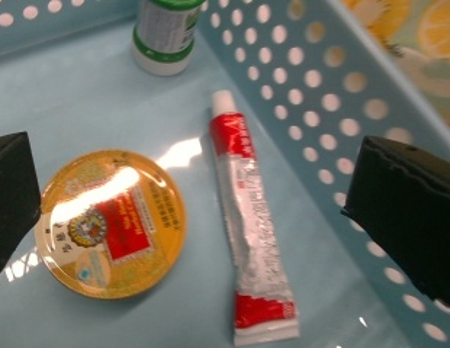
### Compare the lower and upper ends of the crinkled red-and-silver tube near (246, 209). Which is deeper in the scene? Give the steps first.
Ends: lower (275, 342); upper (219, 91)
Axis, upper to lower (right, down, forward): [0.20, 0.95, -0.25]
Result: upper

